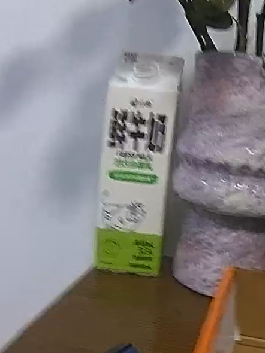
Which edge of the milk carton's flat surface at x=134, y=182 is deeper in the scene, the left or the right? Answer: Left
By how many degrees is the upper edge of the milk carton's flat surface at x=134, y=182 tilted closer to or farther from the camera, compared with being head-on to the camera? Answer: Closer by 12 deg
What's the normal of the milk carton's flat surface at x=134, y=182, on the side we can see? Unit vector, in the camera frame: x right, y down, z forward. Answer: x=-0.17, y=0.19, z=-0.97
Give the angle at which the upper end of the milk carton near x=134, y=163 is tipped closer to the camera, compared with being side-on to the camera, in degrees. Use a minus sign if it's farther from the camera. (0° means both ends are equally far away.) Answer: 10
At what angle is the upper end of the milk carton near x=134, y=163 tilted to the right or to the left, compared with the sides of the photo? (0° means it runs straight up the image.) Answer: Right by 6 deg
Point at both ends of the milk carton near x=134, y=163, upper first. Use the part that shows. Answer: x=150, y=53 and x=126, y=274
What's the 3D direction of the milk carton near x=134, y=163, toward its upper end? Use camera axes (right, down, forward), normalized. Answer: x=0.09, y=-0.98, z=-0.19
